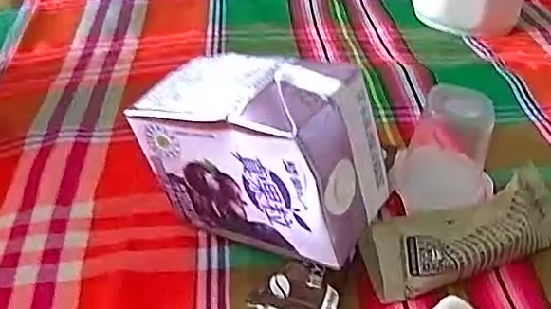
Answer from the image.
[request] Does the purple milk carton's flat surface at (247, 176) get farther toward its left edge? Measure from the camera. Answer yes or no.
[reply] yes
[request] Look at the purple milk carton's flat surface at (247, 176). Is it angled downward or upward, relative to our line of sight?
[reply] downward
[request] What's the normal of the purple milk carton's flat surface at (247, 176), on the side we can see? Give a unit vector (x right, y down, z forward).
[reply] [-0.57, 0.57, -0.59]
